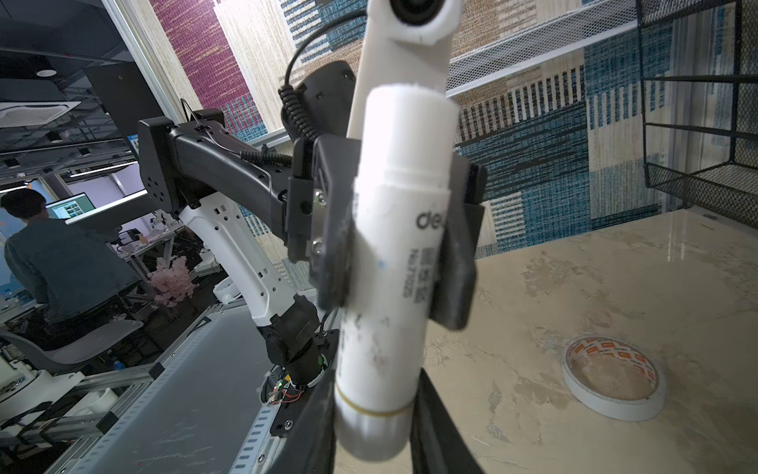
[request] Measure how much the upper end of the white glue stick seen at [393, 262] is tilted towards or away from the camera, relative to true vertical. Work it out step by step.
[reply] Ends: upper [416, 85]; lower [368, 460]
Axis, lower to upper (right, down, forward): (0.12, -0.97, -0.21)
Up: (-0.32, -0.87, -0.37)
Result: 7° away
